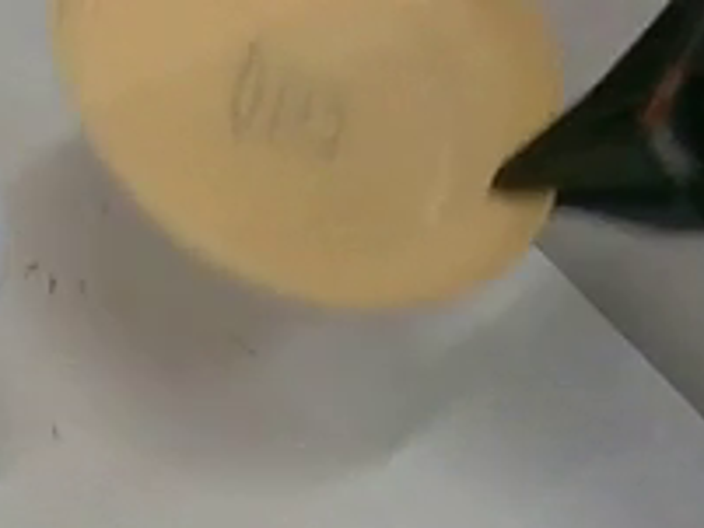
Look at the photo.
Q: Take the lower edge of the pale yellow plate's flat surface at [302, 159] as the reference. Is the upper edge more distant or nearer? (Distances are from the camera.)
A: More distant
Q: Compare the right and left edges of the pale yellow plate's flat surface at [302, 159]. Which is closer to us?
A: Left
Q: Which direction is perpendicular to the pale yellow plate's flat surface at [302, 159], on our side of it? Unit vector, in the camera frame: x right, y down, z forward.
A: x=0.38, y=-0.45, z=-0.81
